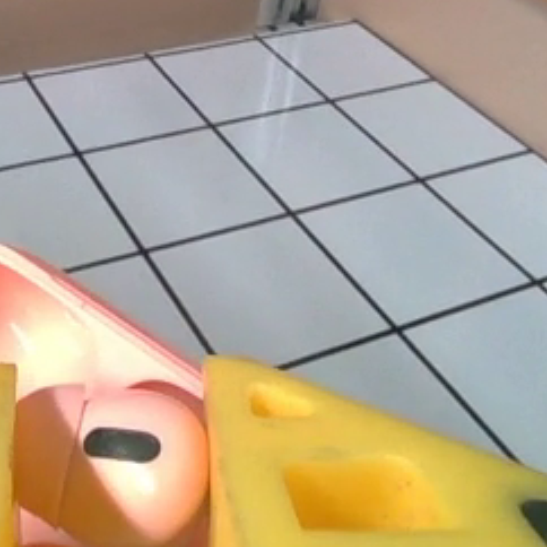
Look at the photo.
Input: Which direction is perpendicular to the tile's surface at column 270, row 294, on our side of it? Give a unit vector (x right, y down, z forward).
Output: [0.17, -0.73, -0.67]
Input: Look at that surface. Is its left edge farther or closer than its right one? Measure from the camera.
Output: Closer
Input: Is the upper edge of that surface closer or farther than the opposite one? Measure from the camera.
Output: Farther
